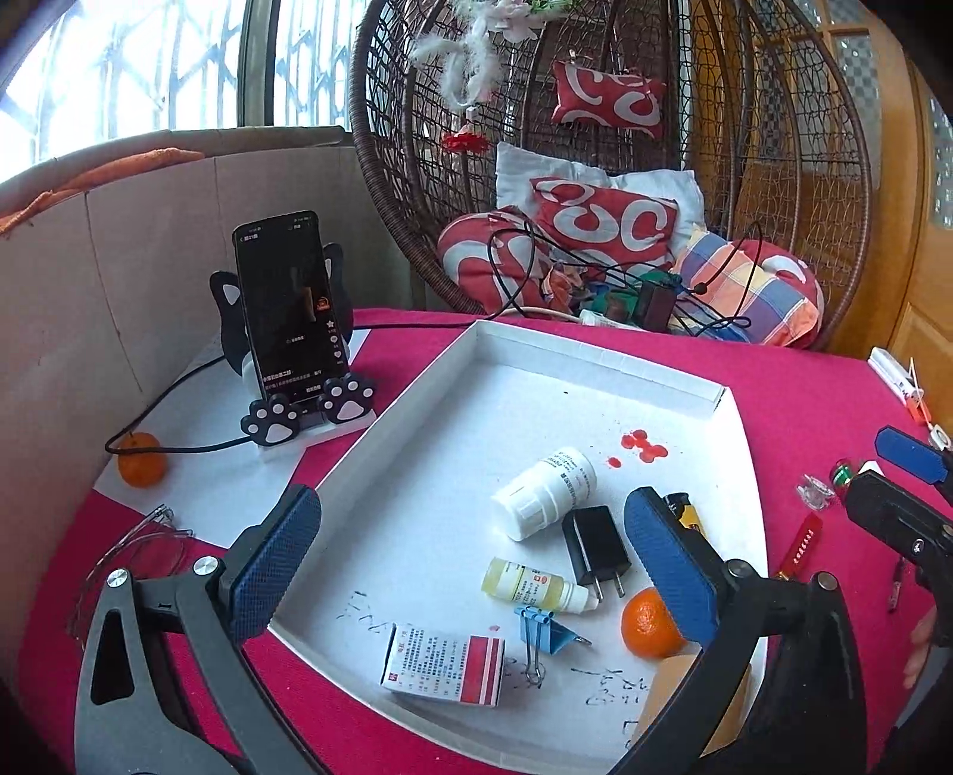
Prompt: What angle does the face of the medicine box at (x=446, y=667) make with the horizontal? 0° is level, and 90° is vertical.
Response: 1 degree

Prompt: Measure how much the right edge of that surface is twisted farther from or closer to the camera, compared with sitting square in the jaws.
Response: farther from the camera by 1 degree

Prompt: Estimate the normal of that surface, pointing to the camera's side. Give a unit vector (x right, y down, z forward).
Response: [0.04, -0.79, -0.61]

